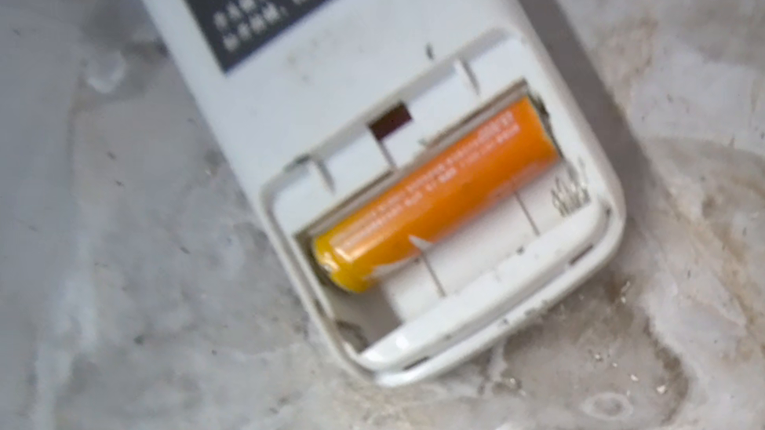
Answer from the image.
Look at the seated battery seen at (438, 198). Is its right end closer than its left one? yes
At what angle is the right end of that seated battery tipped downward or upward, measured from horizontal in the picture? 34° up
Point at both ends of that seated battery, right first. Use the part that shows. (546, 127) and (325, 274)
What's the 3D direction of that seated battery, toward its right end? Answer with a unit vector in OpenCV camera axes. x=0.79, y=-0.56, z=-0.25
